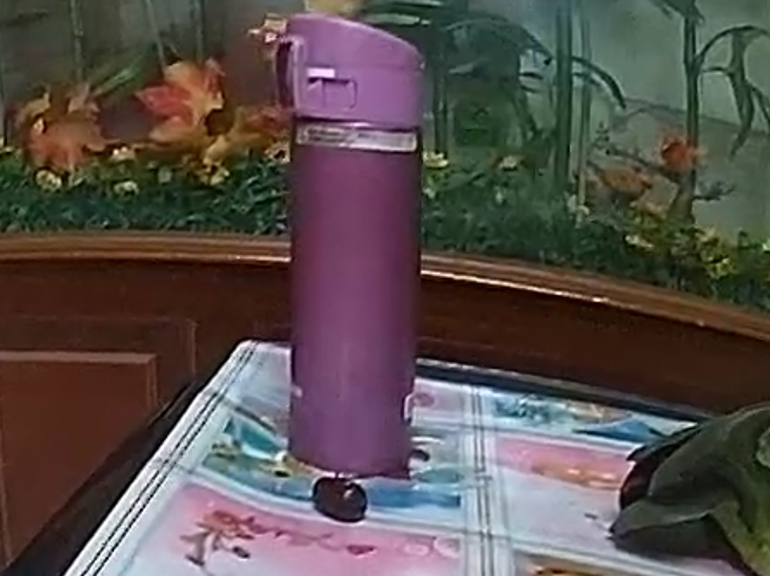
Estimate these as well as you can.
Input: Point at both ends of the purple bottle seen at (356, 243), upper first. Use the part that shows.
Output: (345, 13) and (355, 476)
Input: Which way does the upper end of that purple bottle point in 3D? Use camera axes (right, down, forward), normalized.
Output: [0.03, -0.98, -0.20]
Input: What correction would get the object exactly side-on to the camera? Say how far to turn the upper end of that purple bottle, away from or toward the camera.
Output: turn it 10° away from the camera
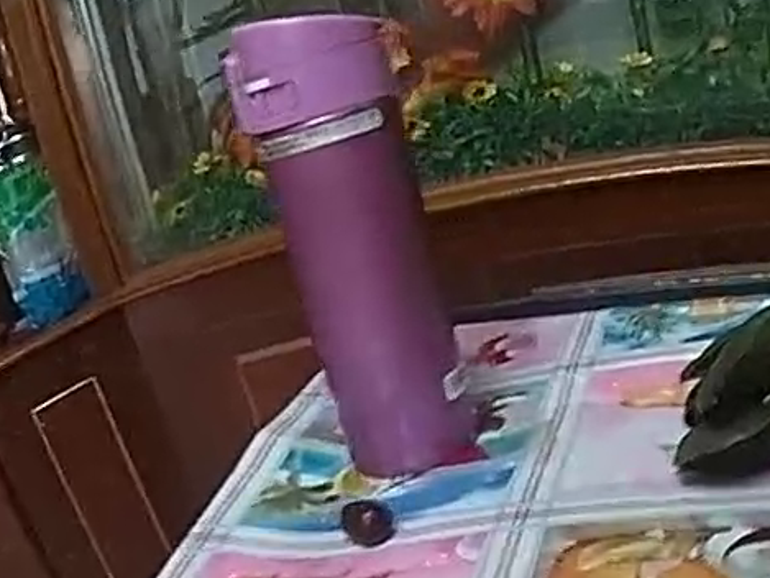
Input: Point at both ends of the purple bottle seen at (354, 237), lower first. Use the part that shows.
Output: (412, 474) and (305, 6)
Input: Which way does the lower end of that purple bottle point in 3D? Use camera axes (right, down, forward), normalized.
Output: [0.24, 0.94, 0.25]
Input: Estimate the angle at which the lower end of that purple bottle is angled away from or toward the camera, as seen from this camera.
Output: 12° away
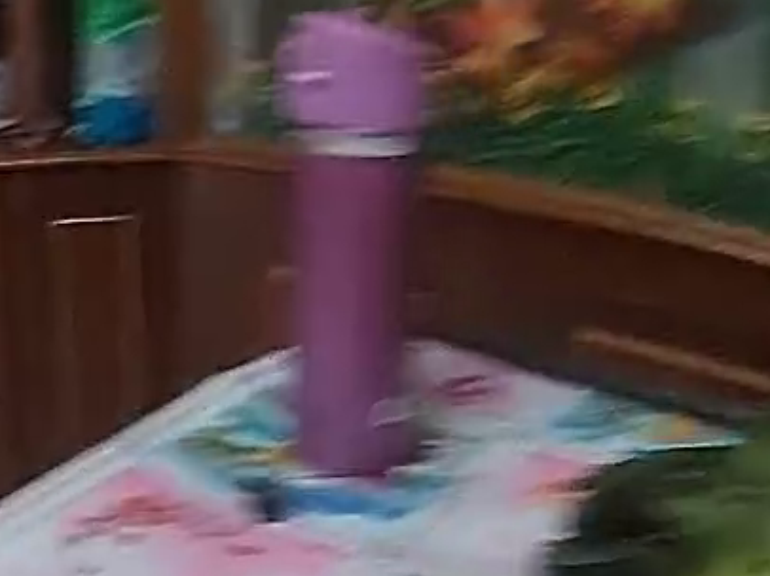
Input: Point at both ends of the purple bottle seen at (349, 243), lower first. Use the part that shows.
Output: (345, 476) and (350, 12)
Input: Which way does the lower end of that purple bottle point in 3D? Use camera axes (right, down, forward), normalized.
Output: [-0.03, 0.96, 0.29]
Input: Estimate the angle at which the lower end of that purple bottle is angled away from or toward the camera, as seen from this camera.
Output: 16° away
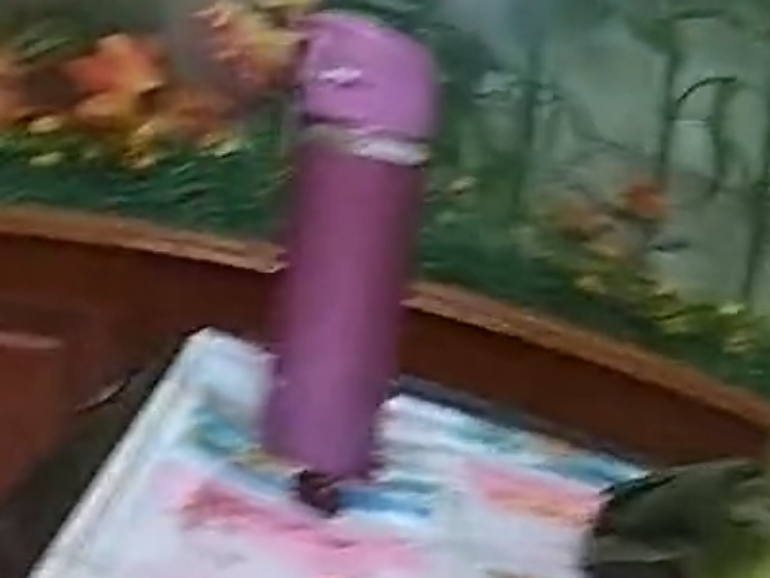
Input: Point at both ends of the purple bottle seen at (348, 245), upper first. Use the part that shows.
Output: (371, 18) and (312, 475)
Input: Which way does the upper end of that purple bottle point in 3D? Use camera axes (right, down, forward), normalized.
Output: [0.20, -0.97, -0.16]
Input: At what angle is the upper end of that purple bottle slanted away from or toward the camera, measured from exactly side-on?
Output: 8° toward
